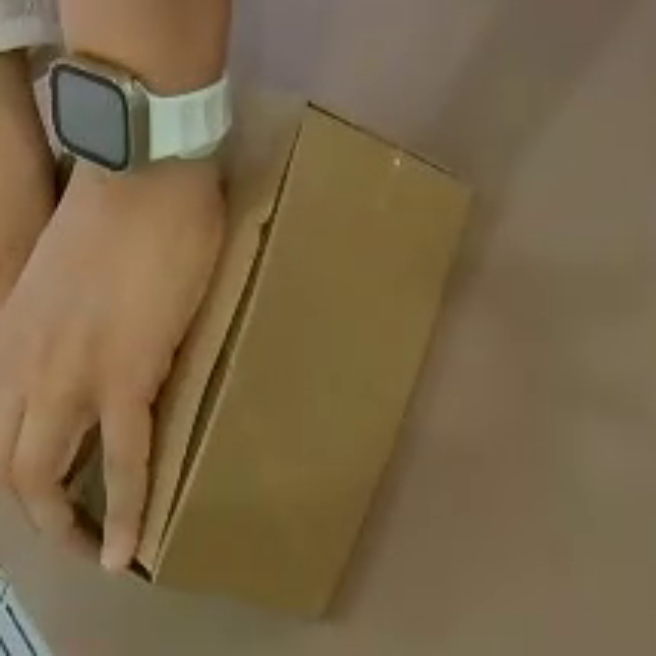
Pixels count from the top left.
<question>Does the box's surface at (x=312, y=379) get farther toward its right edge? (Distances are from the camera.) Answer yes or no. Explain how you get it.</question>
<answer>Normal (right, down, forward): (0.54, 0.22, -0.81)
Result: Yes.</answer>
